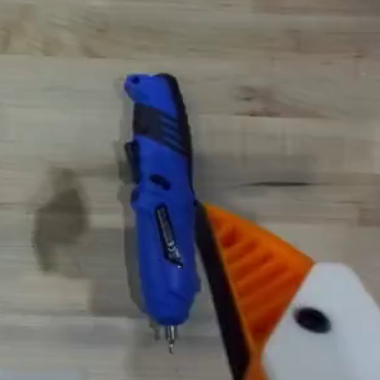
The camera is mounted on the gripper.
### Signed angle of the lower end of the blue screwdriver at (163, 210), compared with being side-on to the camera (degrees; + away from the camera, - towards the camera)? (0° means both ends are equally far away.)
-1

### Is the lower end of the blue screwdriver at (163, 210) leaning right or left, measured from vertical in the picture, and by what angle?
right by 3 deg

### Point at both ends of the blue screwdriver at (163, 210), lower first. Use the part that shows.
(170, 352) and (156, 72)

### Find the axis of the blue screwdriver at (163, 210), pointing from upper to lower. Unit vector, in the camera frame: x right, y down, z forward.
x=0.05, y=1.00, z=-0.05

